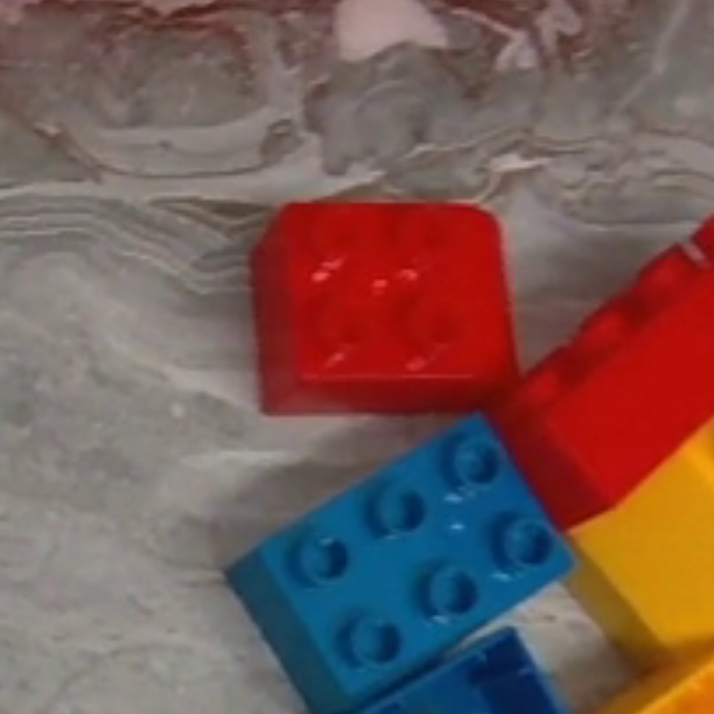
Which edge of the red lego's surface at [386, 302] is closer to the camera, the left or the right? left
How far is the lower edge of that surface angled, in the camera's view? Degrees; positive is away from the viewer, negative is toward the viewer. -21
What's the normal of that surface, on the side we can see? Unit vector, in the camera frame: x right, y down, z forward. (0.38, -0.30, -0.88)
